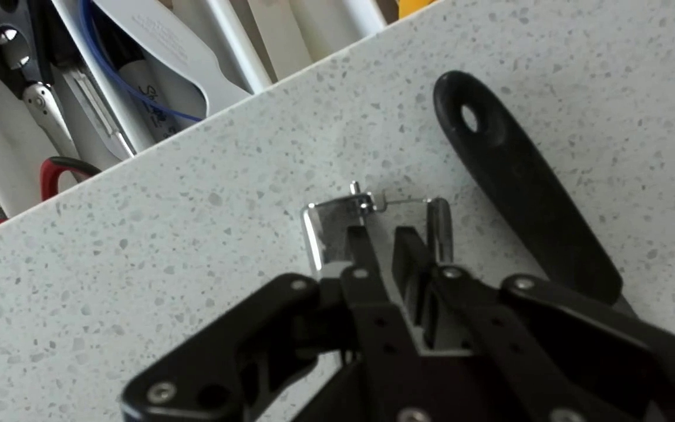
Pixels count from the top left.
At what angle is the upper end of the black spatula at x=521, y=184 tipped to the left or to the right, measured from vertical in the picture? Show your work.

Ends: upper x=442, y=74; lower x=610, y=310
Result: left by 35°

